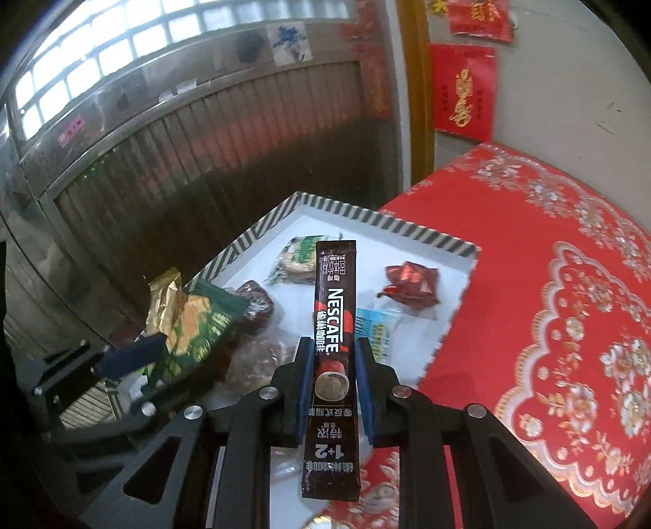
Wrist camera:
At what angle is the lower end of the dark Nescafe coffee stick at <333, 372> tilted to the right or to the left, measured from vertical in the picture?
Left by 1 degree.

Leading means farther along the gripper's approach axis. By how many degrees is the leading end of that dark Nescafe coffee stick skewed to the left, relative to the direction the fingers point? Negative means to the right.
-2

